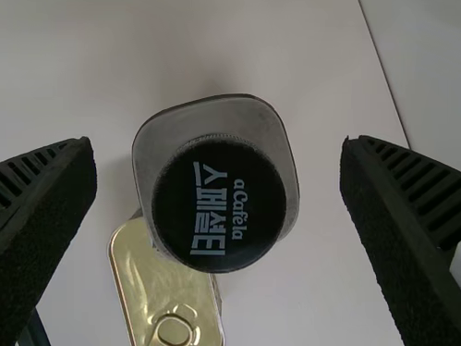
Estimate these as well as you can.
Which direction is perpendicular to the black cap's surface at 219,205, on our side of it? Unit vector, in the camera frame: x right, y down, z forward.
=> [0.03, 0.15, -0.99]
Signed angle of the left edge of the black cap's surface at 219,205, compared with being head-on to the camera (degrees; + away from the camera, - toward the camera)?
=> 0
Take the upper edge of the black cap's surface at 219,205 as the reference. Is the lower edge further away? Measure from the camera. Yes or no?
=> Yes.
